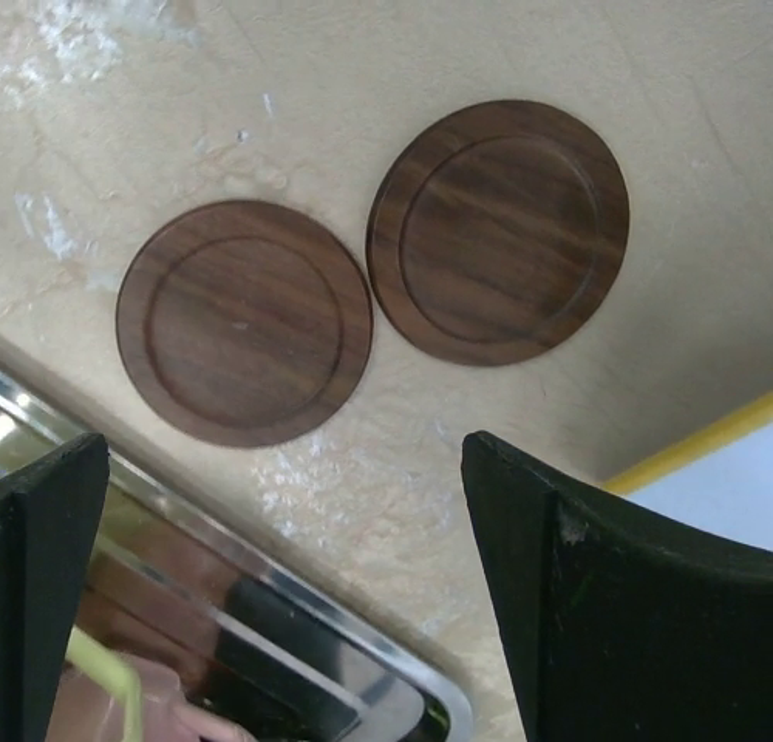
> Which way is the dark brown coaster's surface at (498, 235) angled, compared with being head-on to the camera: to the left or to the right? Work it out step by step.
Normal (right, down, forward): (0.19, 0.33, -0.93)
Result: To the right.
